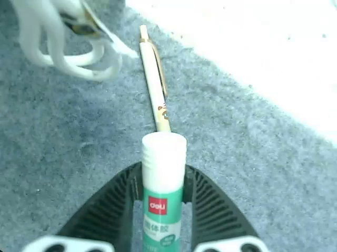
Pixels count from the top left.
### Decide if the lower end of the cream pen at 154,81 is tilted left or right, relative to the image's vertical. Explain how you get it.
Ends: lower 164,132; upper 144,24
Result: Right.

